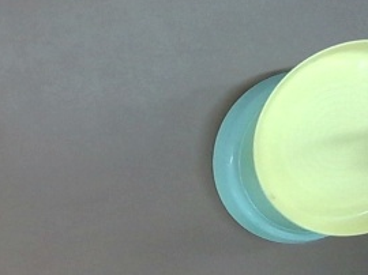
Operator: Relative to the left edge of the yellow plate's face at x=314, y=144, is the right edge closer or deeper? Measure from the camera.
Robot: deeper
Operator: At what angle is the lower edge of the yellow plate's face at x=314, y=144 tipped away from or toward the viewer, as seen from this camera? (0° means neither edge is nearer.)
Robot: 0°
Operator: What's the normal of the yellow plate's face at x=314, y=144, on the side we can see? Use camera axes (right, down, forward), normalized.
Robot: x=0.36, y=-0.02, z=-0.93
